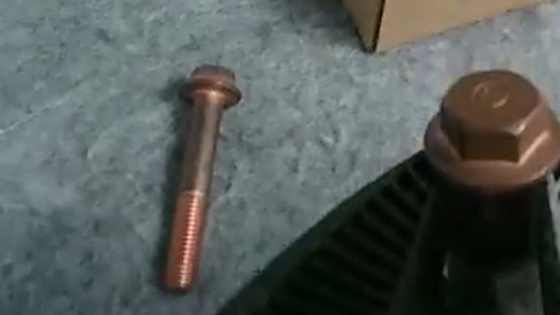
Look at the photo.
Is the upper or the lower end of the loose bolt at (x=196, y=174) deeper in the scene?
Upper
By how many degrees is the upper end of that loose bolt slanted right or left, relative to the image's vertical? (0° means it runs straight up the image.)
10 degrees right
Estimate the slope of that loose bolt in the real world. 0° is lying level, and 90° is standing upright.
6 degrees
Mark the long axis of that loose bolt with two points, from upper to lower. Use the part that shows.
(x=215, y=65) and (x=176, y=291)
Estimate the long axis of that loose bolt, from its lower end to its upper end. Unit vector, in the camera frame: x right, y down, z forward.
(0.08, -0.94, 0.34)
